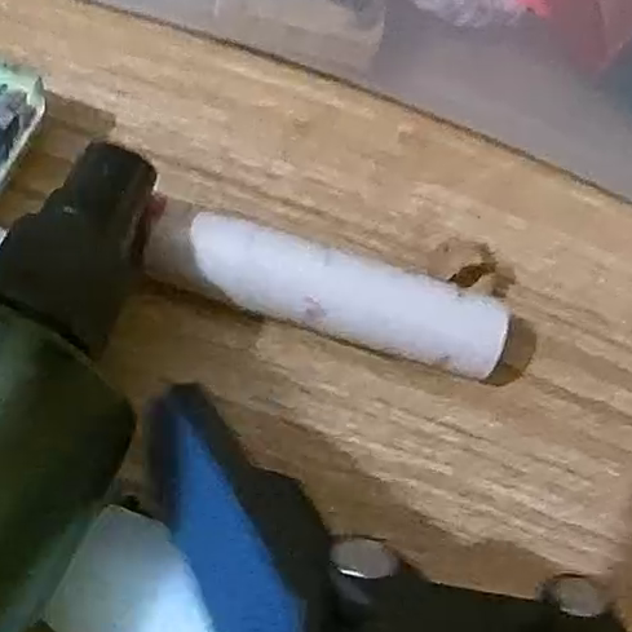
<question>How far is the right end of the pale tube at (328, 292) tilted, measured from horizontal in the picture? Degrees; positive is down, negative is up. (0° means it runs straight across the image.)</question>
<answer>18</answer>
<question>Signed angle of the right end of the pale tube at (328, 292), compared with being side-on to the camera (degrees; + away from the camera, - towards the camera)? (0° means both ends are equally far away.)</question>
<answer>8</answer>
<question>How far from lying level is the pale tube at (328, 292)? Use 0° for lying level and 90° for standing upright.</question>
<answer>0°</answer>
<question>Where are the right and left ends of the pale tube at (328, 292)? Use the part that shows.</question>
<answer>(504, 349) and (148, 236)</answer>
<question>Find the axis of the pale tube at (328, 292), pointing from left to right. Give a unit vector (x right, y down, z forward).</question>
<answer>x=0.94, y=0.30, z=0.13</answer>
